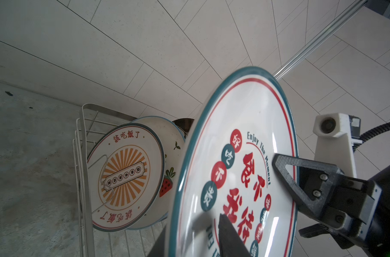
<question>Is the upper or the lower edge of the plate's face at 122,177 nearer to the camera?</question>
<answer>Lower.</answer>
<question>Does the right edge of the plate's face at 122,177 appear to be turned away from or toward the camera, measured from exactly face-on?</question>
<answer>Toward.</answer>
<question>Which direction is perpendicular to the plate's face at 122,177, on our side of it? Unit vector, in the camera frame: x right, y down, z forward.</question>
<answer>x=-0.27, y=-0.41, z=-0.87</answer>
